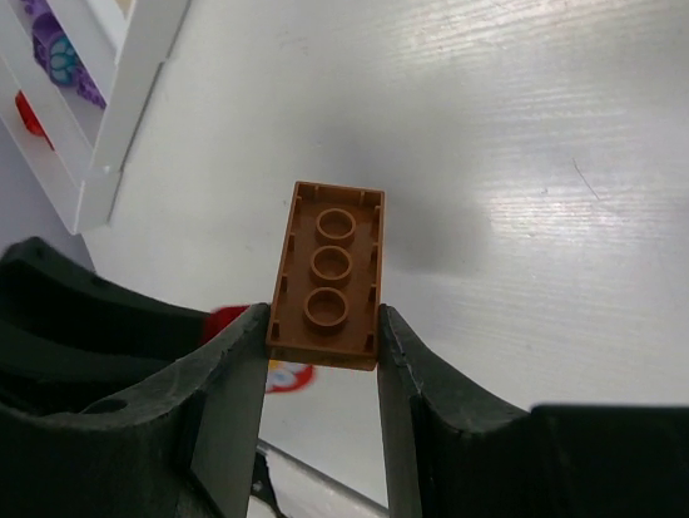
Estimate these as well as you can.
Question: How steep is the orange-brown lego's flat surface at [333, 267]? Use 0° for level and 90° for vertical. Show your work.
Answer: Normal (right, down, forward): (0.06, -0.55, -0.83)
Up: (-0.66, 0.37, -0.65)
Result: 73°

